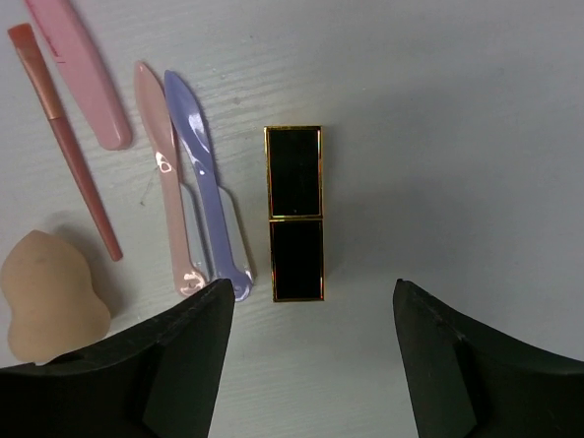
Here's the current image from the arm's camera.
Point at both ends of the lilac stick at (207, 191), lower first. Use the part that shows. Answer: (236, 302) and (176, 69)
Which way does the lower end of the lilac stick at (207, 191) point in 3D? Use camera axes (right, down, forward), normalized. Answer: [0.20, 0.96, 0.19]
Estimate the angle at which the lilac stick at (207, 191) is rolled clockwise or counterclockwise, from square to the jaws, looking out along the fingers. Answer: 13° counterclockwise.
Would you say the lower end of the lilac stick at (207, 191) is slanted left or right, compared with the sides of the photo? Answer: Right.
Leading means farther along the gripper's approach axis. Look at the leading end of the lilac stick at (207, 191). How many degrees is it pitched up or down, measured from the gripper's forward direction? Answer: 55° up.
